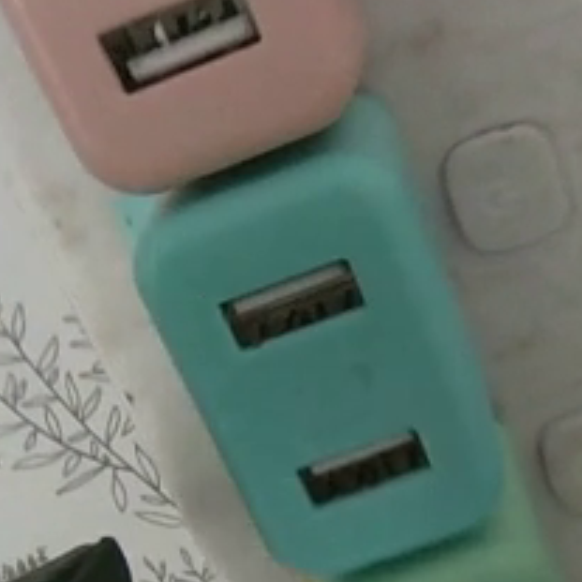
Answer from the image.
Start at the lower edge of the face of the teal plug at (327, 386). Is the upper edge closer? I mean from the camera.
Yes
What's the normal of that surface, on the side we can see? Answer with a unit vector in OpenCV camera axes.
(-0.04, 0.32, -0.95)
